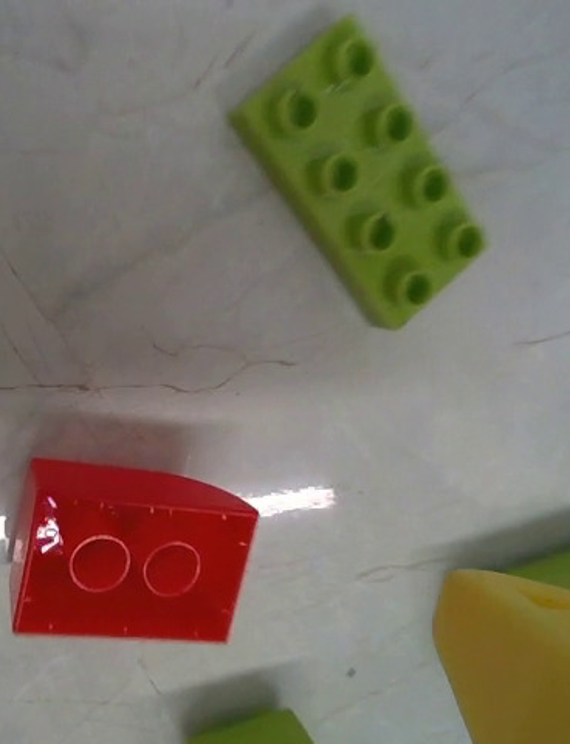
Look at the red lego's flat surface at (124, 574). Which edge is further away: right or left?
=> the right edge
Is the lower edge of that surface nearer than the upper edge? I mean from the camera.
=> no
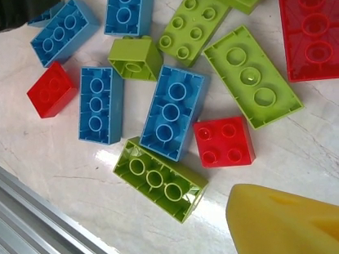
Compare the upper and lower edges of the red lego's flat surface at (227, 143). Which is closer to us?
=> the upper edge
